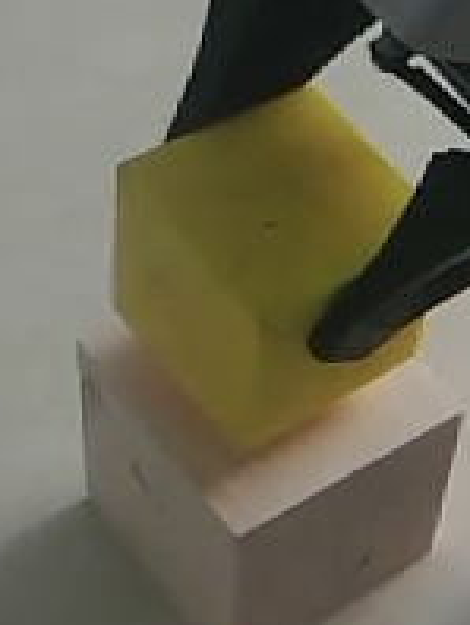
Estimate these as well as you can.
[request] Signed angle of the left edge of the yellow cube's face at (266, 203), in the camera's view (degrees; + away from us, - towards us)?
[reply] -7
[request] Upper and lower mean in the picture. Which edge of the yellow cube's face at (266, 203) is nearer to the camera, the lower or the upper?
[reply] the lower edge
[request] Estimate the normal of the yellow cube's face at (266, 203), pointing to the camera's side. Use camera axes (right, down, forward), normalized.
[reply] (0.08, -0.53, -0.85)
